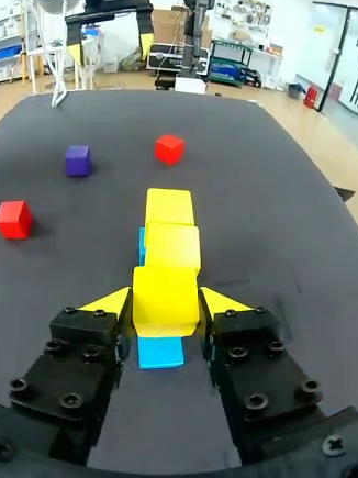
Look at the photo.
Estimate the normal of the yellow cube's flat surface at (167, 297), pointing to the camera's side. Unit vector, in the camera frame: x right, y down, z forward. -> (0.08, -0.64, -0.76)
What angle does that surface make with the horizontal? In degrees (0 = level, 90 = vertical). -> 5 degrees
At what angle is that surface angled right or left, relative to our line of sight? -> Right by 3 degrees
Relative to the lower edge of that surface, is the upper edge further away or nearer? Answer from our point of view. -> Further away
